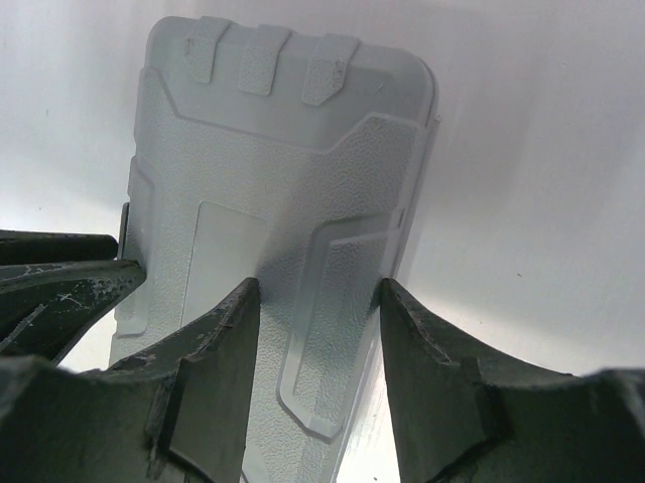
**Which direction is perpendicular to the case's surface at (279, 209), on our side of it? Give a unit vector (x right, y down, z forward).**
[-0.35, 0.14, -0.92]

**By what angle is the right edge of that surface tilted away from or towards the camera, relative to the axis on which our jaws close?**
21 degrees towards

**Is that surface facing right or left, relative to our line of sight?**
Left

